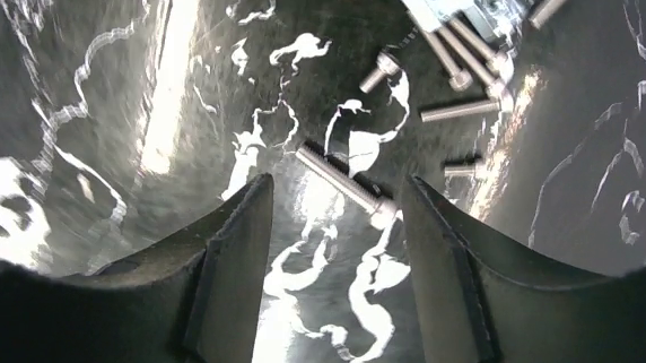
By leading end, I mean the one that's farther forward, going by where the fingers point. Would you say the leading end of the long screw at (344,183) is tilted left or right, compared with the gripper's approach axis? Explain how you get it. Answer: Ends: left (297,150); right (392,217)
Axis, right to left (right, down, forward): (-0.81, -0.56, -0.19)
Fingers: (0.02, -0.84, 0.55)
Result: left
